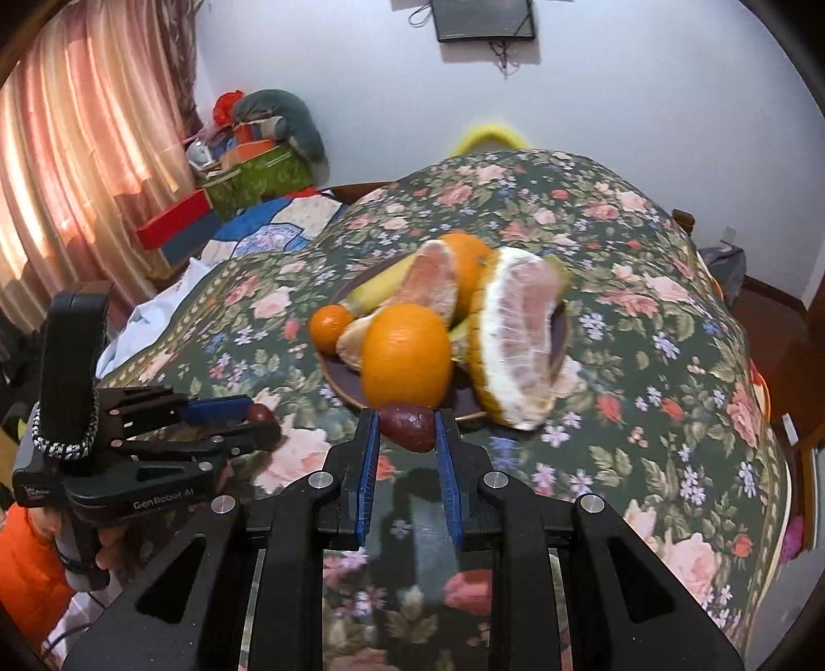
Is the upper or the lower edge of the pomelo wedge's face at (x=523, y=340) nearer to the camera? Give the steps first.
Normal (right, down, forward): [0.37, -0.28, -0.89]
Result: lower
